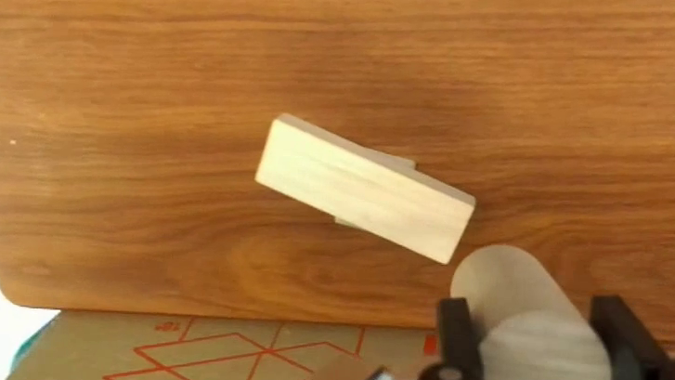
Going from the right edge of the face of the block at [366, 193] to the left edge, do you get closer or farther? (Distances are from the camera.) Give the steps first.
Normal (right, down, forward): x=-0.26, y=0.28, z=-0.92
Result: farther
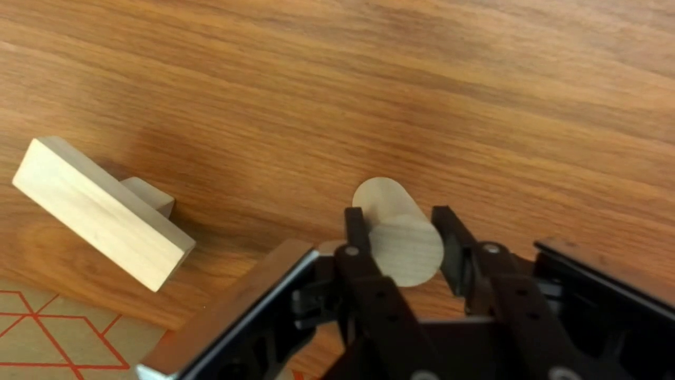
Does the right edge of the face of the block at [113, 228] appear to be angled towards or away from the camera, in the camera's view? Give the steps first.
Normal (right, down, forward): x=-0.12, y=0.23, z=-0.96
Result: towards
